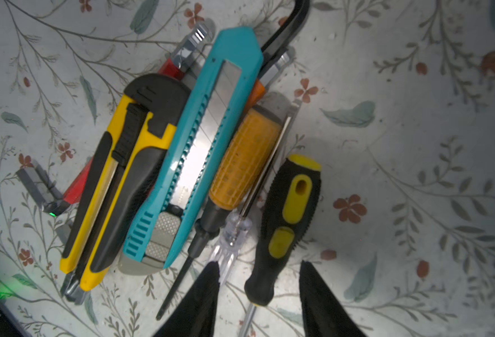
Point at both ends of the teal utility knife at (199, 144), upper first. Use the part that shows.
(249, 27) and (146, 266)

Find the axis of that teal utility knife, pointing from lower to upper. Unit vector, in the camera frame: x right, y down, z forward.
x=0.46, y=-0.83, z=-0.32

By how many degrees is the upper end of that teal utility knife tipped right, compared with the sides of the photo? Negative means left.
23

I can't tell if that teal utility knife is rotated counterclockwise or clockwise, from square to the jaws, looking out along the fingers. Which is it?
Clockwise.

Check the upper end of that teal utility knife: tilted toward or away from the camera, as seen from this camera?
Toward.

